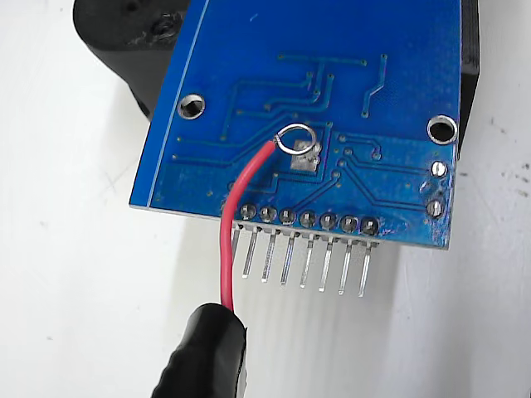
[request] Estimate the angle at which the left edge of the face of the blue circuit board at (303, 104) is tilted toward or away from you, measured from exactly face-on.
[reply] away by 8 degrees
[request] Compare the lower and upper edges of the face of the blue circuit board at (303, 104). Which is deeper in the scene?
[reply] upper
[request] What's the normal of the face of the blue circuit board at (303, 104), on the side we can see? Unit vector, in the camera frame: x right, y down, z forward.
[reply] (-0.18, -0.31, -0.93)
